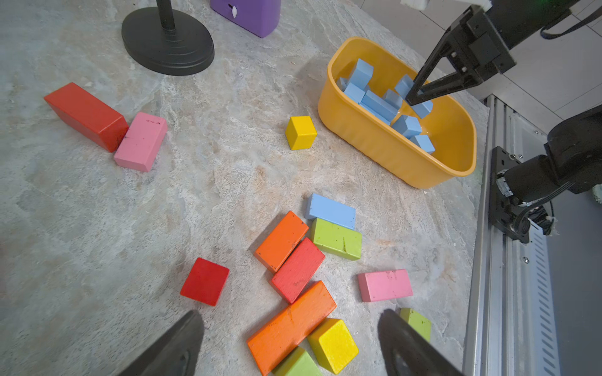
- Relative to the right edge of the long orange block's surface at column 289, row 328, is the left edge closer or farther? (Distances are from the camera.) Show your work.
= Normal (right, down, forward): (0.33, -0.40, -0.86)
Result: closer
